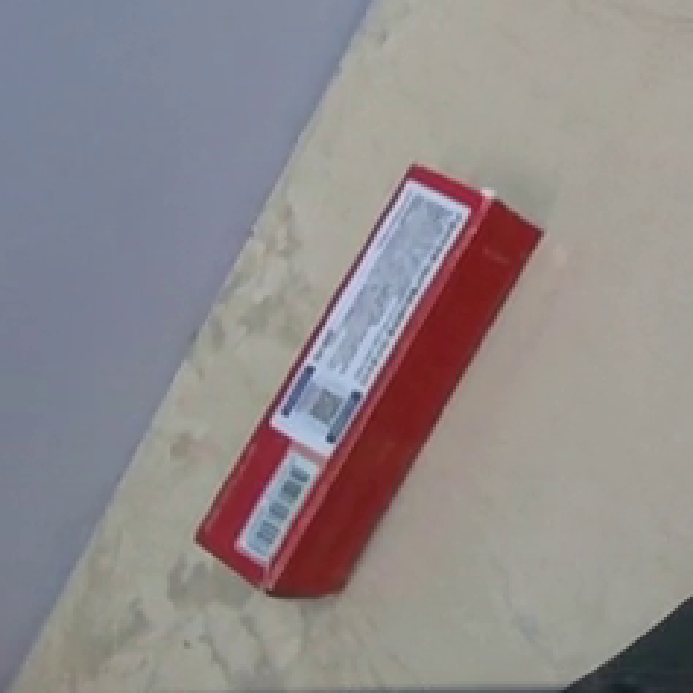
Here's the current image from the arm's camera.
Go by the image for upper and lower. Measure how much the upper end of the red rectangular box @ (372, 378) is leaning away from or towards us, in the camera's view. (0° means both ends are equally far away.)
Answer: 6° towards.
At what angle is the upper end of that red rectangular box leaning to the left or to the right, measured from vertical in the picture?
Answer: 30° right.
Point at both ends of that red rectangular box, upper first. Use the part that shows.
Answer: (481, 190) and (251, 586)
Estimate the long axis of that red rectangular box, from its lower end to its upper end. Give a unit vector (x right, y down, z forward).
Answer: [0.46, -0.88, -0.08]
